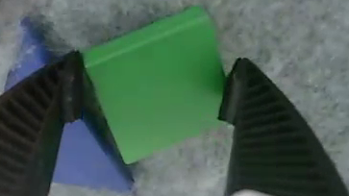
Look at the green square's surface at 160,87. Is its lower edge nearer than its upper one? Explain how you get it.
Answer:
Normal (right, down, forward): x=0.23, y=0.60, z=-0.77
Result: No.
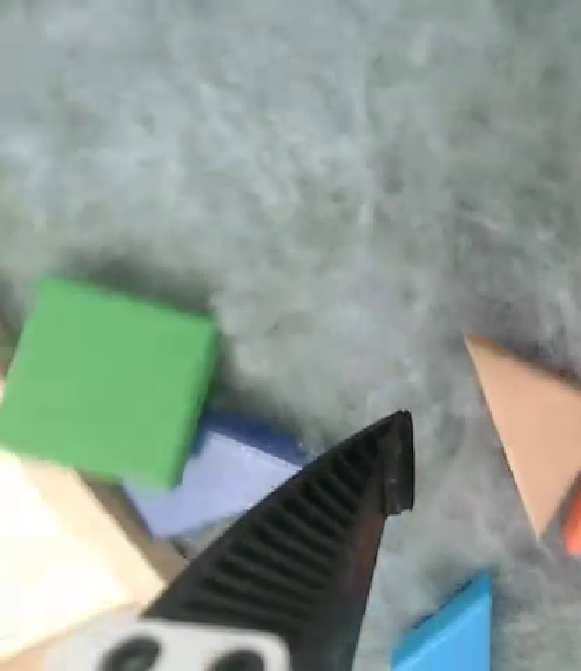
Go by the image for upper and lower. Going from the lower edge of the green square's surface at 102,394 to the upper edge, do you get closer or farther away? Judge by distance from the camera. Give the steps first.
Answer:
Normal (right, down, forward): x=-0.09, y=0.09, z=-0.99
Result: Closer.
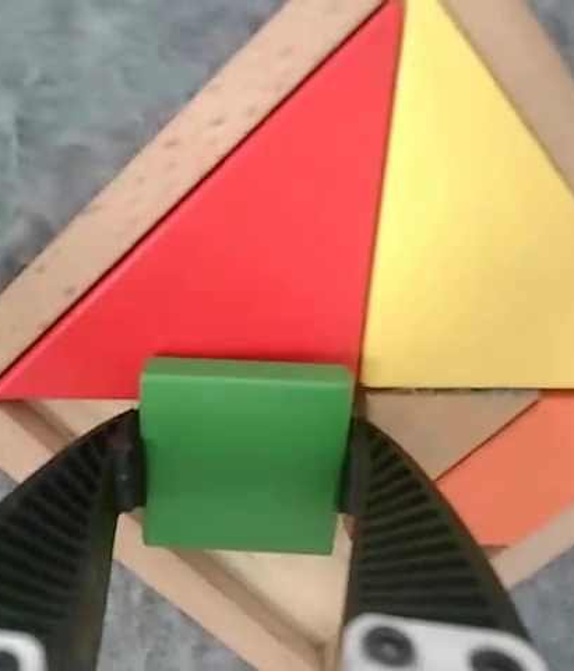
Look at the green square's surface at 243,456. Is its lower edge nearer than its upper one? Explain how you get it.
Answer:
Normal (right, down, forward): x=0.07, y=0.36, z=-0.93
Result: No.
